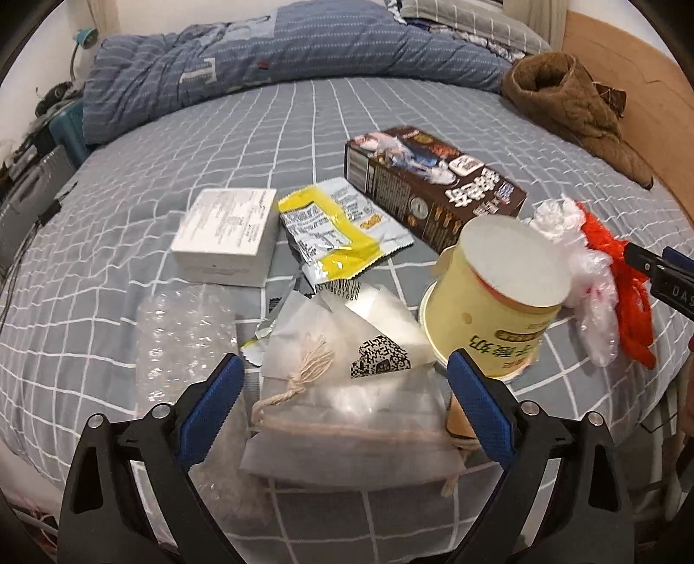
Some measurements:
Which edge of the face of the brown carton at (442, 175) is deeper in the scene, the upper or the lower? the upper edge
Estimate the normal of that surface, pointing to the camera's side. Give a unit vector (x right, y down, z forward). x=-0.02, y=-0.52, z=-0.85
